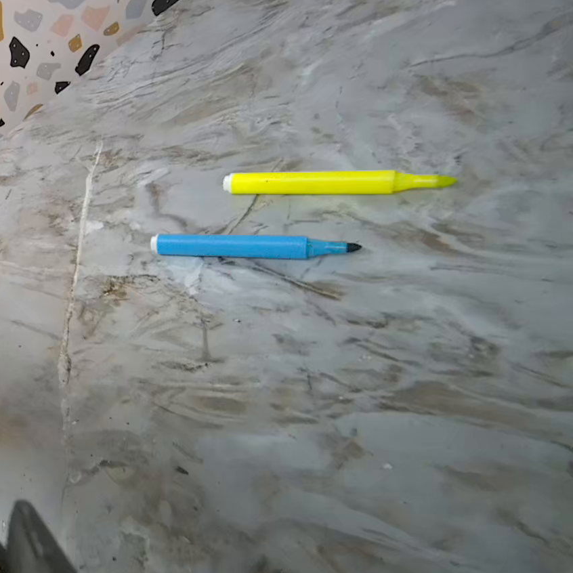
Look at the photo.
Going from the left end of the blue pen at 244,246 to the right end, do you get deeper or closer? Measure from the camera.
Closer
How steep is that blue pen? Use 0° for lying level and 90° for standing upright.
1 deg
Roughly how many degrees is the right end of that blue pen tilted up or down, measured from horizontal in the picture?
2 deg down
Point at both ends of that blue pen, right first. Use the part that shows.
360,249 and 151,244
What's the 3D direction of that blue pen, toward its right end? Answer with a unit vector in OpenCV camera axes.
(0.99, 0.07, -0.10)
